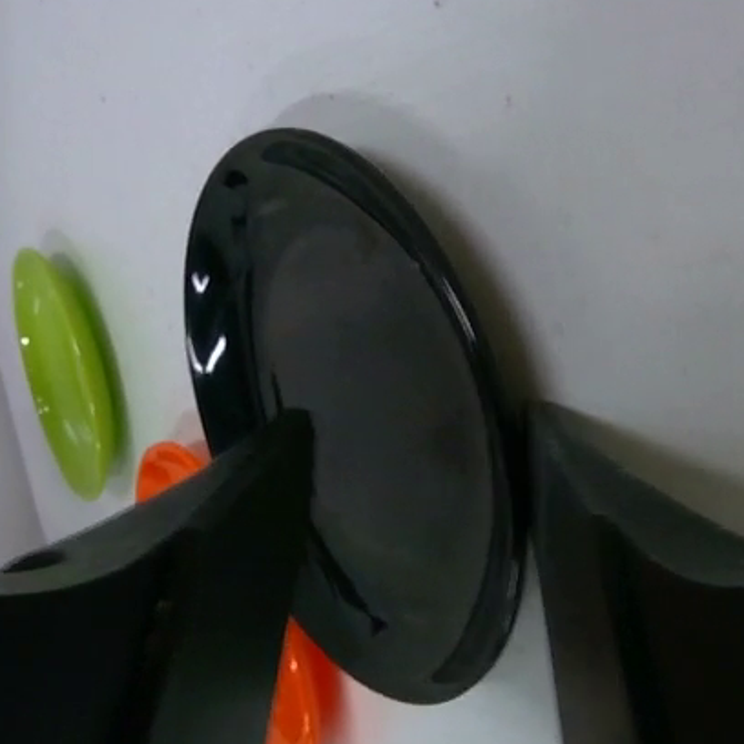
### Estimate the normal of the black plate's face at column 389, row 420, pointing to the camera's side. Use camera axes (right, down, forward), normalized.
x=-0.80, y=0.25, z=-0.54

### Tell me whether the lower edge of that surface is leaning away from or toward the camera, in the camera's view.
away from the camera

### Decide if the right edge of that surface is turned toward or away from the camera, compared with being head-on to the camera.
toward the camera

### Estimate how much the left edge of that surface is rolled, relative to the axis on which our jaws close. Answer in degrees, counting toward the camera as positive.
-48

